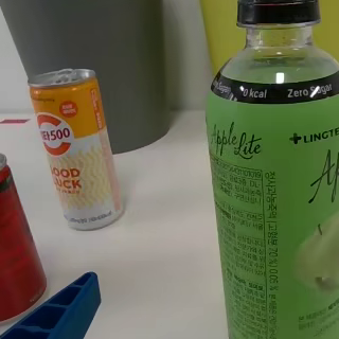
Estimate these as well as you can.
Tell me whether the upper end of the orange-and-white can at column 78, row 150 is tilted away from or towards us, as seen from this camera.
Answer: towards us
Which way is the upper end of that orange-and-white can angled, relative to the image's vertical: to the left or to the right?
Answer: to the left
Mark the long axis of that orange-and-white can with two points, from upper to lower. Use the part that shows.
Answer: column 60, row 69 and column 96, row 228
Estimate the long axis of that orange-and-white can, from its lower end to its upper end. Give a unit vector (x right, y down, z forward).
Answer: [-0.11, -0.90, -0.43]
